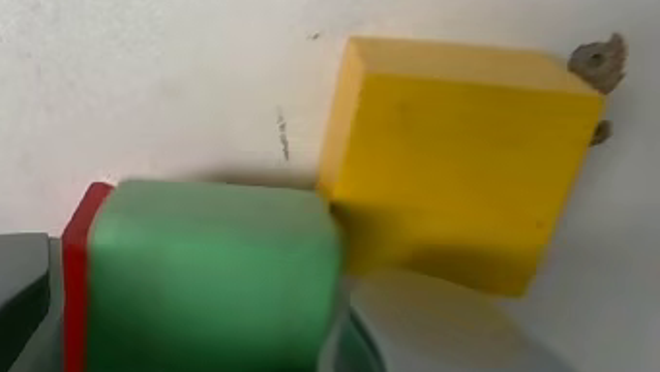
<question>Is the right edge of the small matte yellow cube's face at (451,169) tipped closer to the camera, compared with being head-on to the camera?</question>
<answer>nope</answer>
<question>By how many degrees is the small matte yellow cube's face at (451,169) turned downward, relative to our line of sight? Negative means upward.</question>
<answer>18</answer>
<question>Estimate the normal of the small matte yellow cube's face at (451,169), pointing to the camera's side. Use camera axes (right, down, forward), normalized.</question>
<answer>[0.10, 0.31, -0.95]</answer>
